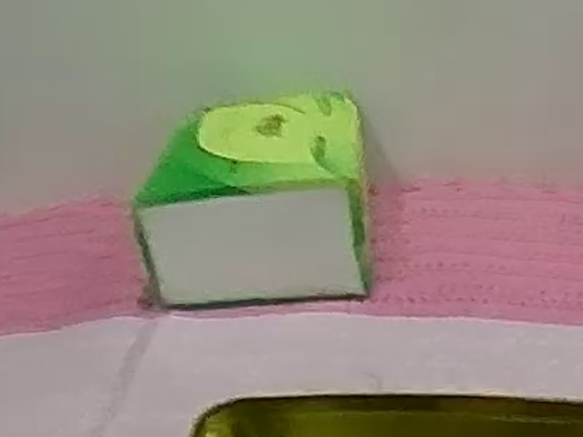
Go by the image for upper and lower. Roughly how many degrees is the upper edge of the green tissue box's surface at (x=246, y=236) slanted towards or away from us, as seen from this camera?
towards by 25 deg
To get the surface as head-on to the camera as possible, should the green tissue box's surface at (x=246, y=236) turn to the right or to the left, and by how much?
turn it right by 7 deg
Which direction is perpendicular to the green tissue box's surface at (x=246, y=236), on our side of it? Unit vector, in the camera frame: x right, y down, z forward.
x=-0.07, y=0.39, z=-0.92
